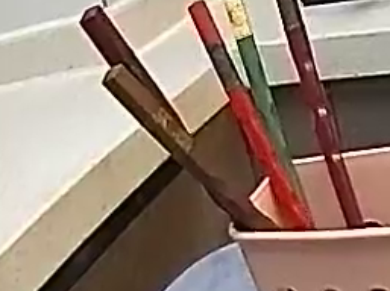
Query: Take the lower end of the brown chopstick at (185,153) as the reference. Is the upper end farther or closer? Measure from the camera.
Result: Closer.
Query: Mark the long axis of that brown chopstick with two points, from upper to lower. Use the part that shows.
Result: (110,65) and (264,239)
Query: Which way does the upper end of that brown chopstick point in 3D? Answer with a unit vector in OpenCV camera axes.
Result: x=-0.57, y=-0.62, z=-0.54
